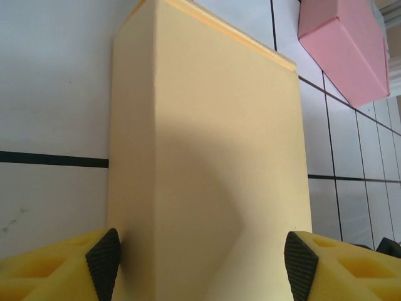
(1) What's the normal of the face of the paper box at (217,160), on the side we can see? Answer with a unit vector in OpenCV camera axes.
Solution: x=0.64, y=-0.14, z=-0.76
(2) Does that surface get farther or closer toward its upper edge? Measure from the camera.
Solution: farther
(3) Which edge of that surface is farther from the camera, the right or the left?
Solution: the right edge
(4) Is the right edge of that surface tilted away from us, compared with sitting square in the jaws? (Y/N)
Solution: Y
